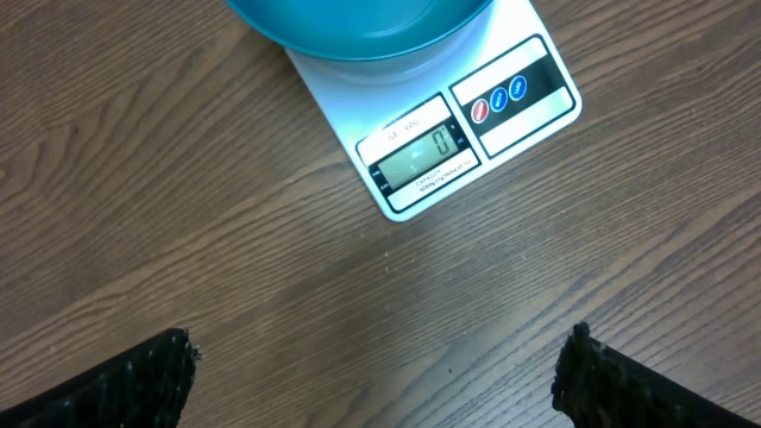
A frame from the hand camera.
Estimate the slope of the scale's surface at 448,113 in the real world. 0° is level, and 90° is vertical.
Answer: 7 degrees
